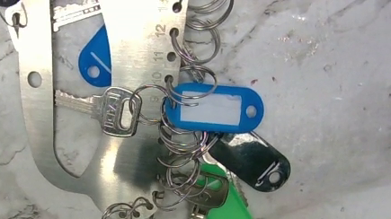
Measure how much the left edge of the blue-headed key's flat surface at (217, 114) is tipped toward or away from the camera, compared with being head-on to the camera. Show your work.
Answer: Normal (right, down, forward): [0.24, -0.14, -0.96]
Result: 17° toward the camera
